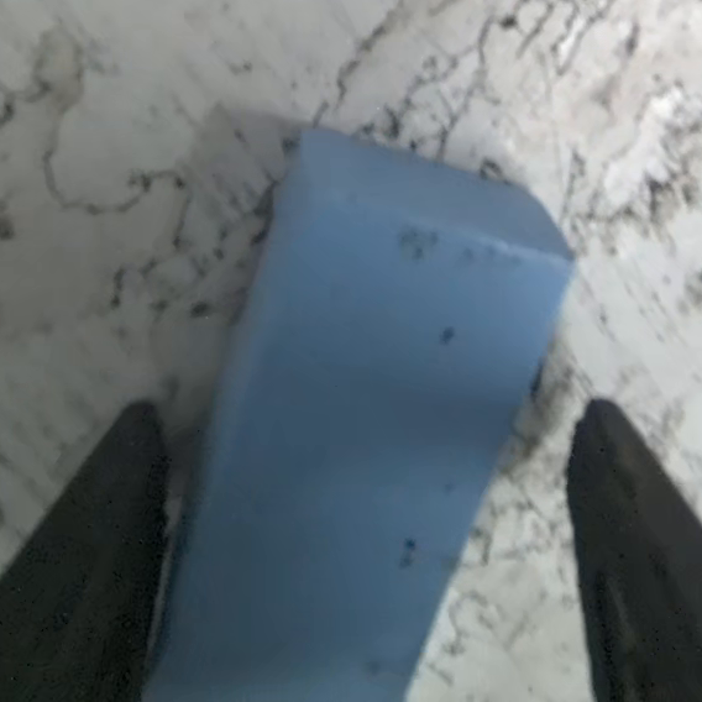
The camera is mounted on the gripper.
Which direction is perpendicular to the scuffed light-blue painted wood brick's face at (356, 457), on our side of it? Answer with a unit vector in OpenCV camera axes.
x=0.10, y=0.59, z=-0.80

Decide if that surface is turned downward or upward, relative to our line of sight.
downward

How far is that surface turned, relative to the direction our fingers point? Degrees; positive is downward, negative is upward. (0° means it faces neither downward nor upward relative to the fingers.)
-13

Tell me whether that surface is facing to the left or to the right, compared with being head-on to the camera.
to the right

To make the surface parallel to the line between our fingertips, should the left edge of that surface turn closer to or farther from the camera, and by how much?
turn it farther from the camera by 6 degrees

